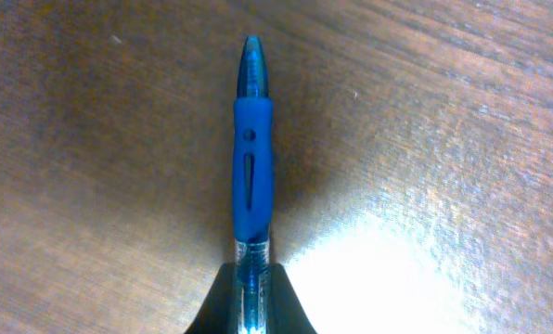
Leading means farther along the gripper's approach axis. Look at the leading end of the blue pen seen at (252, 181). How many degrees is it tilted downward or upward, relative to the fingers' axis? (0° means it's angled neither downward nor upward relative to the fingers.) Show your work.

Ends: upper (254, 36); lower (251, 333)
Axis, lower to upper (right, down, forward): x=0.01, y=-1.00, z=-0.08
Fingers: x=-0.06, y=-0.42, z=0.91
Result: 70 deg upward

